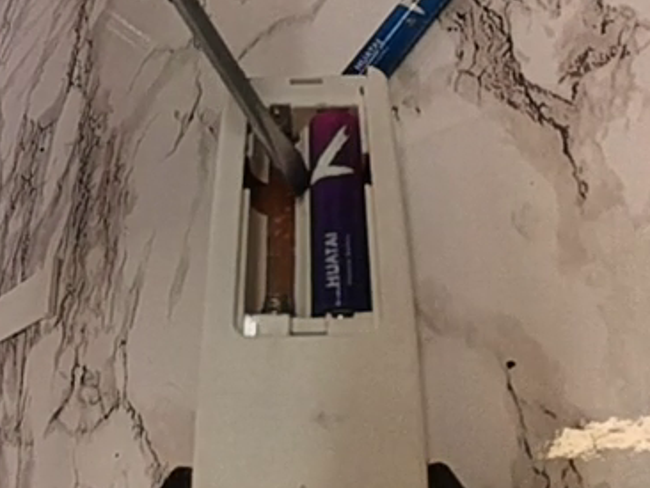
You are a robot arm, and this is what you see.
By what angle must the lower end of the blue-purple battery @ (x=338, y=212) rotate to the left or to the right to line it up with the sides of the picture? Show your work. Ends: lower (x=342, y=315); upper (x=333, y=109)
Result: Turn it 2 deg to the left
